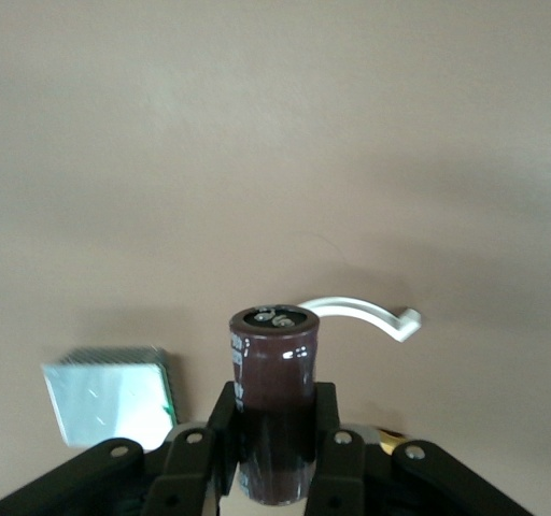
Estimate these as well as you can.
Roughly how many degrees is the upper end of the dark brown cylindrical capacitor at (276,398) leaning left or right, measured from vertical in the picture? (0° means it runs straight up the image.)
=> 1° left
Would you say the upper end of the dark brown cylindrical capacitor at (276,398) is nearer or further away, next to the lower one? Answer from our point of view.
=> nearer
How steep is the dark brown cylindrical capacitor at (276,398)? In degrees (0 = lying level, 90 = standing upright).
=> 8°
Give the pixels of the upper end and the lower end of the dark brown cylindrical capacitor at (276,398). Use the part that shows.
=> (275,305) and (278,505)
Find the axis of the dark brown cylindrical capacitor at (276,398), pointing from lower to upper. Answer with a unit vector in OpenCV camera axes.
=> (-0.01, -0.99, -0.12)
